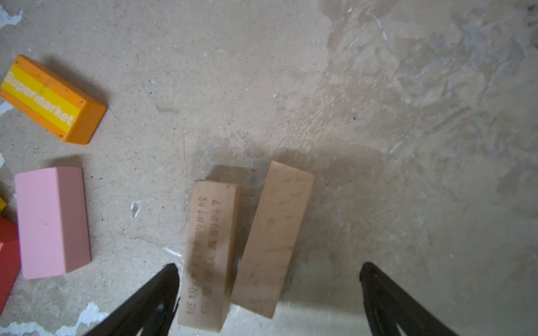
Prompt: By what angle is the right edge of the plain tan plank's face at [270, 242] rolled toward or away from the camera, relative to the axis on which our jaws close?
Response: toward by 8 degrees

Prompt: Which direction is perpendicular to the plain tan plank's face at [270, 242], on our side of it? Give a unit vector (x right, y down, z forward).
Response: x=-0.13, y=-0.02, z=-0.99

